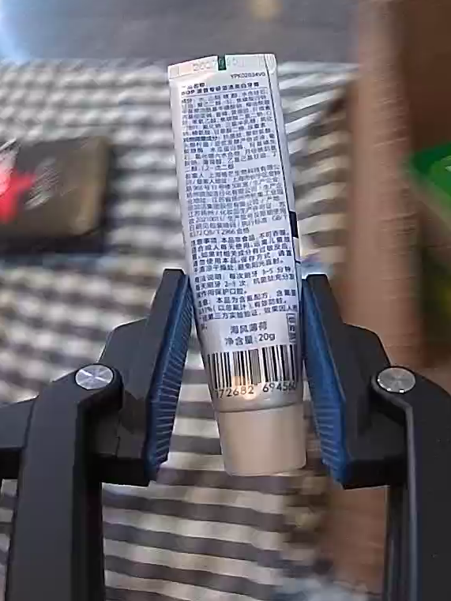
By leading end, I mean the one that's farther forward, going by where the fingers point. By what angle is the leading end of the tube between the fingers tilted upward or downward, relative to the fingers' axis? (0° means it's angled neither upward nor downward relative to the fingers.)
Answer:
55° up
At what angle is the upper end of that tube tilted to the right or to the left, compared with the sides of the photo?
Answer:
7° left
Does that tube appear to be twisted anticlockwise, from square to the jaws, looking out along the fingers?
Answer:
yes
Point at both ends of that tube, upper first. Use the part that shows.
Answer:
(216, 55) and (271, 474)
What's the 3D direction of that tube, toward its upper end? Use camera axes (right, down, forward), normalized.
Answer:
(-0.12, -0.99, 0.06)
